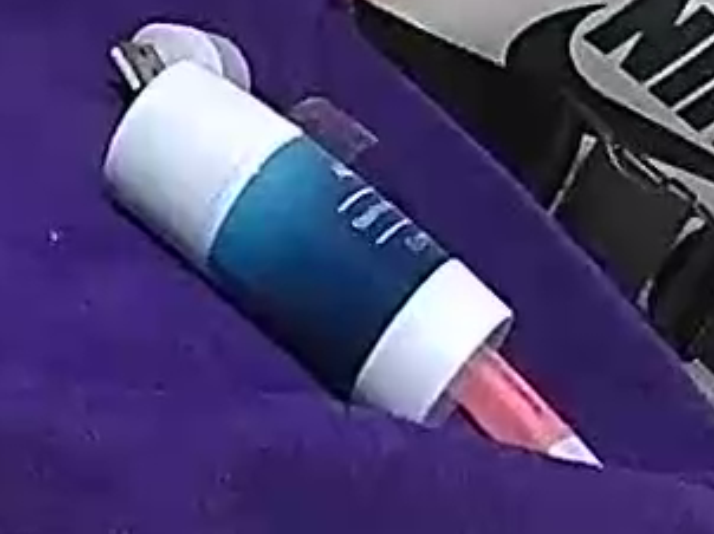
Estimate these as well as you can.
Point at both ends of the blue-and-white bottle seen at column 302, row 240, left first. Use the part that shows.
column 128, row 103 and column 464, row 390
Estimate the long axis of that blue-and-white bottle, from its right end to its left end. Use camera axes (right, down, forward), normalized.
[-0.76, -0.62, 0.20]
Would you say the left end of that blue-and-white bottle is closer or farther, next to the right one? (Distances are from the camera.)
farther
